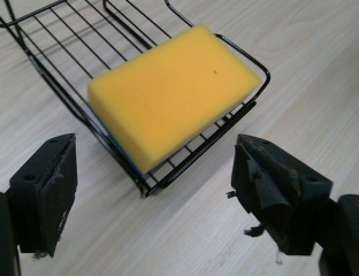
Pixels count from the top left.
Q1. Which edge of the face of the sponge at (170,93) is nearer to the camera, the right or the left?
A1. The left edge

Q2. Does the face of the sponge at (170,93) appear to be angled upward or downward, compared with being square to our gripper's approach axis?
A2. Upward

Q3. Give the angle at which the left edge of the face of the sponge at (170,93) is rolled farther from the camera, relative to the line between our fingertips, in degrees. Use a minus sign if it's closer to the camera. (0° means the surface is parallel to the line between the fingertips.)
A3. -7

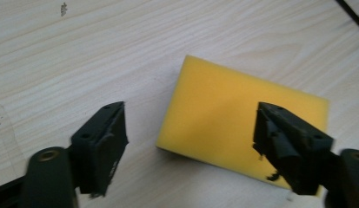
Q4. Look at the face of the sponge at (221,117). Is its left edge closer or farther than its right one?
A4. Closer

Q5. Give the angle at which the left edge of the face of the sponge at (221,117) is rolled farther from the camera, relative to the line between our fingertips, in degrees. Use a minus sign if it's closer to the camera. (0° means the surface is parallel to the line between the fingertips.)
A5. -3

